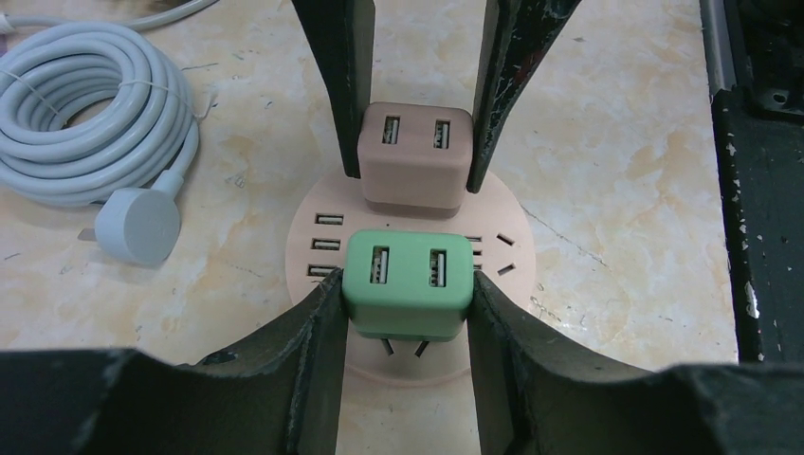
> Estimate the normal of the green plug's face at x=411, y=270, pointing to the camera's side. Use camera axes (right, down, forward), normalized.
x=0.00, y=-0.41, z=-0.91
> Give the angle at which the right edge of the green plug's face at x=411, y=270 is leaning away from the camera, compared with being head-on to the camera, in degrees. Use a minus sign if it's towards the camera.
2
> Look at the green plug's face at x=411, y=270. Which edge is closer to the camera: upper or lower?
Lower.
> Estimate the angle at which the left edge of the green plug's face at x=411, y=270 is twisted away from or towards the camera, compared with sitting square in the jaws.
Towards by 1 degree.
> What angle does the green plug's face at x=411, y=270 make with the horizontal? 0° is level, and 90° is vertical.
3 degrees.
